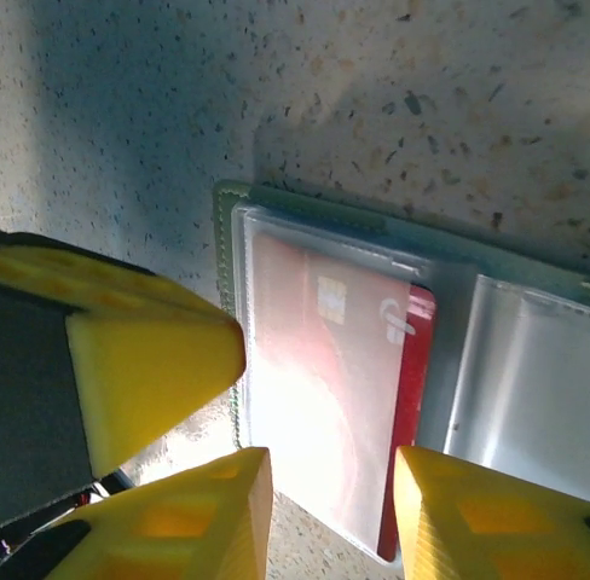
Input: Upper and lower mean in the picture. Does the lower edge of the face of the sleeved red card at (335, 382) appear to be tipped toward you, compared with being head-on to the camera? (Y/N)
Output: N
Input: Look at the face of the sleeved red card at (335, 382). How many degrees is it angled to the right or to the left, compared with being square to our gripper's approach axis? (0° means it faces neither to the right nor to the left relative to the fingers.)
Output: 41° to the left
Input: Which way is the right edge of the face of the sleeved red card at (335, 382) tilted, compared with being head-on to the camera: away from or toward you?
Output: toward me
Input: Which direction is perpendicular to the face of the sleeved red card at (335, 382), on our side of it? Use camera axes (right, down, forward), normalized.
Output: (-0.70, 0.32, -0.64)
